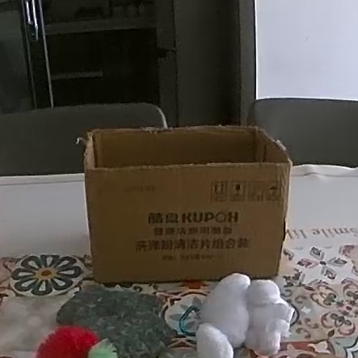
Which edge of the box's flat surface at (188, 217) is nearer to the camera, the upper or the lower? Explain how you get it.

Normal (right, down, forward): [0.10, 0.39, -0.91]
Result: the upper edge

